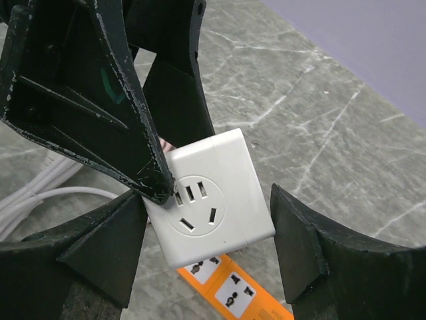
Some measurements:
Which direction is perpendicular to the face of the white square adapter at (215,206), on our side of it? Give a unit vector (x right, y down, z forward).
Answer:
(-0.01, 0.06, -1.00)
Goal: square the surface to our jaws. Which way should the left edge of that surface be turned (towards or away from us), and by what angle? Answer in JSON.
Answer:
{"turn": "away", "degrees": 1}
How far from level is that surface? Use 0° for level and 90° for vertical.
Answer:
32°.
